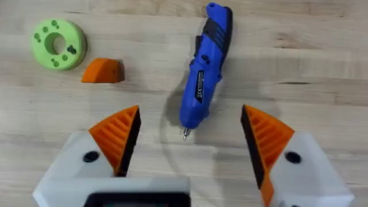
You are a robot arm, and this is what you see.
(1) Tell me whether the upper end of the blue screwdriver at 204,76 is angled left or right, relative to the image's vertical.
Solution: right
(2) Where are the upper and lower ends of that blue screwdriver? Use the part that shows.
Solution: 225,6 and 184,140
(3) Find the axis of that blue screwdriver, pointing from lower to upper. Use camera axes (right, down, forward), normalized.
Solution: [0.30, -0.95, -0.05]
